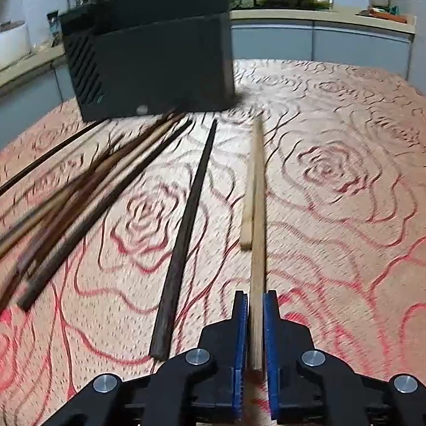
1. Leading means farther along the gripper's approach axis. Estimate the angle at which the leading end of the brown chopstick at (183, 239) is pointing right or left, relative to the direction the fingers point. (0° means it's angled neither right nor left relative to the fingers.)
0 degrees
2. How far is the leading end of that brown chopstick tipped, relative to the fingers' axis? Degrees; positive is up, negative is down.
28
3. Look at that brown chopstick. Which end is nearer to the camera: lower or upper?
The lower end
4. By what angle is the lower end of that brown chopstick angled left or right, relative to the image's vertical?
14 degrees left
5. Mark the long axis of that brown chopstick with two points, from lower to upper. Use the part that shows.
(157, 360) and (217, 119)
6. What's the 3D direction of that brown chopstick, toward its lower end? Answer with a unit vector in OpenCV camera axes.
x=-0.11, y=0.64, z=-0.76
